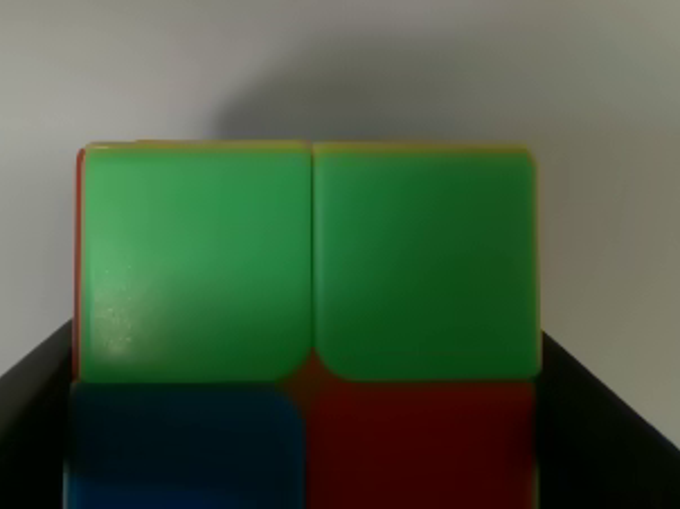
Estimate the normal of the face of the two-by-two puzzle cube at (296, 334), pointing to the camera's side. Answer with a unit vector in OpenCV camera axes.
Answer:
[0.10, 0.07, -0.99]
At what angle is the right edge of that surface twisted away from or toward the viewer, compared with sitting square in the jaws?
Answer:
3° away from the viewer
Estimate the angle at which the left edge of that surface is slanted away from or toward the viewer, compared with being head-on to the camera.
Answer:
2° toward the viewer
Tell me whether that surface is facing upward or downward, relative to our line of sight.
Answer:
Downward
